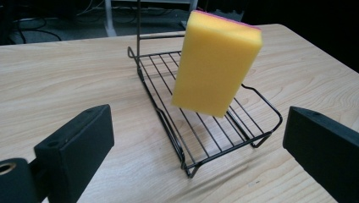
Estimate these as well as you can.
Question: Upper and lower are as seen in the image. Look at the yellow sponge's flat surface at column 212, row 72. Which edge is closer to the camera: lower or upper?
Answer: the upper edge

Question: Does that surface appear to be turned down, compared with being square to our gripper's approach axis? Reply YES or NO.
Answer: YES

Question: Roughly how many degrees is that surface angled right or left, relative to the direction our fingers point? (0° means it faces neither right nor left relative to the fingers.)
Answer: 9° left

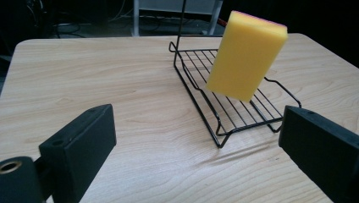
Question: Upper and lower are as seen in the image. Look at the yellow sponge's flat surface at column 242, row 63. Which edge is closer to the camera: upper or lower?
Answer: the upper edge

